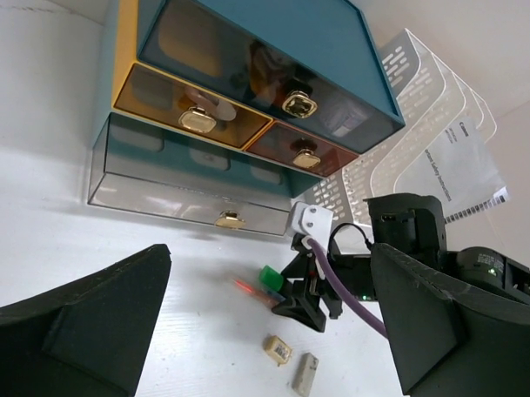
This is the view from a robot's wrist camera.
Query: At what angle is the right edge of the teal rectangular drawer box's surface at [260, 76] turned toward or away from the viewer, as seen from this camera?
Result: away by 10 degrees
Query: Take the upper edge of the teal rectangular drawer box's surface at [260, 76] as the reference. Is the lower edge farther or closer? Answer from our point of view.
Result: farther
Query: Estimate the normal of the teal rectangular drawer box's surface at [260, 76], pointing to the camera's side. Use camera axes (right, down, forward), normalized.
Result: (0.15, 0.86, -0.49)
